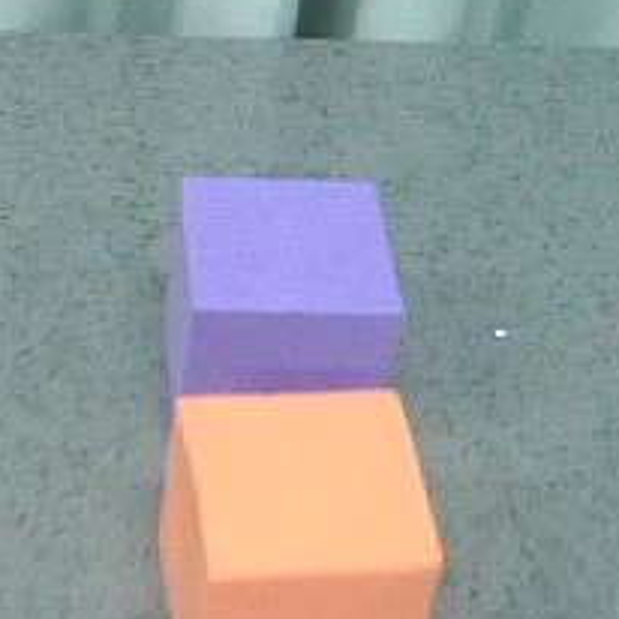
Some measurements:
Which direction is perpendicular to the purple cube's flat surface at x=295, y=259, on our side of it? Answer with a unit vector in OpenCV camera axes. (0.15, -0.72, -0.68)
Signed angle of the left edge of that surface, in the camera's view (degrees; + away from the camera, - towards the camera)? -12
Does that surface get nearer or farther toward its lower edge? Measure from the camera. nearer
